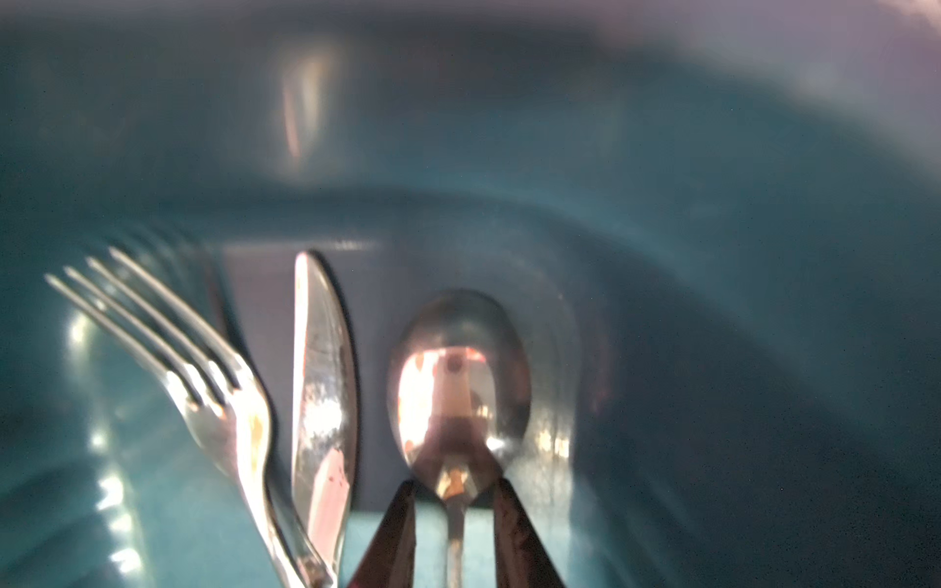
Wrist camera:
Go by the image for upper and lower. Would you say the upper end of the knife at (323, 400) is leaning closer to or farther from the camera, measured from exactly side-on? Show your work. Ends: upper (320, 252); lower (328, 579)
Axis, lower to upper (right, down, forward): [0.08, -0.98, -0.19]
Result: closer
